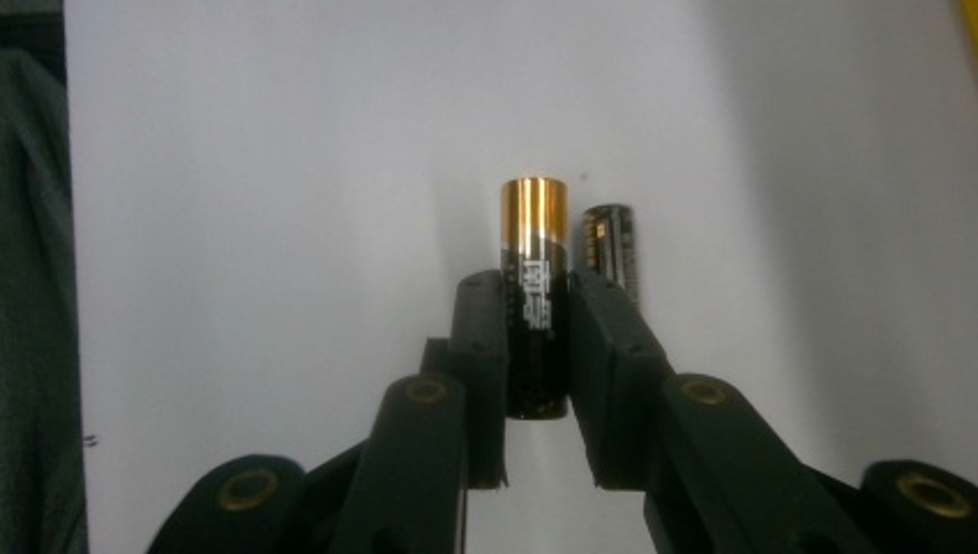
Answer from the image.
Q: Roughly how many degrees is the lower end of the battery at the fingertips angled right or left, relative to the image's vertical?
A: 2 degrees right
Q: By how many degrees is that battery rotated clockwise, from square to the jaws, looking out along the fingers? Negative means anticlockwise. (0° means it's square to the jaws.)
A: -2
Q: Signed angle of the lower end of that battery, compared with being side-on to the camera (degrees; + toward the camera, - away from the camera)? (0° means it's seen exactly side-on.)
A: 6
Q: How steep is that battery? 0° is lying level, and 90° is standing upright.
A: 1 degree
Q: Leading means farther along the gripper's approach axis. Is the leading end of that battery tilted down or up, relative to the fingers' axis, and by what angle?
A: 64 degrees up
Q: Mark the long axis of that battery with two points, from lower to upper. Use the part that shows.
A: 542,419 and 532,176
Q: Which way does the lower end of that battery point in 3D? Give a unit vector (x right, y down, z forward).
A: (0.03, 0.99, -0.13)
